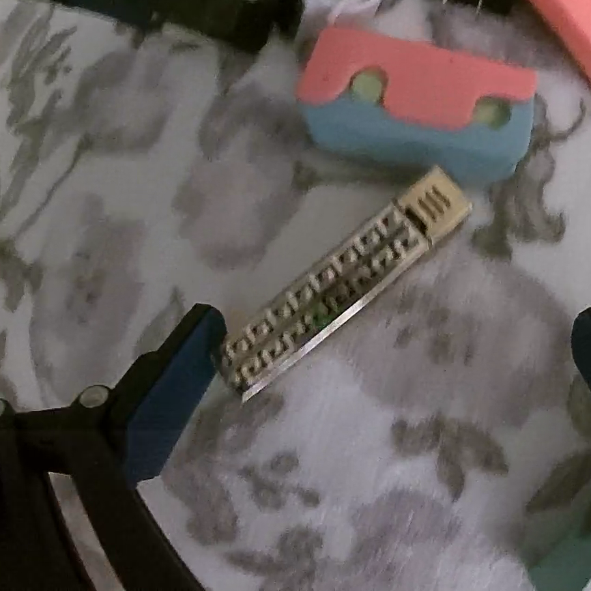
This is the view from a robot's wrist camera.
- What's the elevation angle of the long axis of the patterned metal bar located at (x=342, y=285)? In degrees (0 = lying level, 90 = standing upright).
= 0°
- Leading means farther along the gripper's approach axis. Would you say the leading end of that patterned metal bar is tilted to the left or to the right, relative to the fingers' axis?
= Right
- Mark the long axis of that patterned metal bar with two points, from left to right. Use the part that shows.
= (x=225, y=381) and (x=457, y=185)
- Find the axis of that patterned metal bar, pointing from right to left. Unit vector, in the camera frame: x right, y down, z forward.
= [-0.76, 0.64, 0.14]
